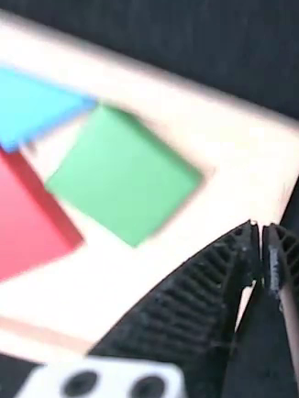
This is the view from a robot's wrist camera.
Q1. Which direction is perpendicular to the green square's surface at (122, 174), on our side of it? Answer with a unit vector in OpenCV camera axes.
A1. (-0.29, 0.45, -0.84)

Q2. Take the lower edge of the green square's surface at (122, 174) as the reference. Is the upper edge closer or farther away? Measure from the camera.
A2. Closer.

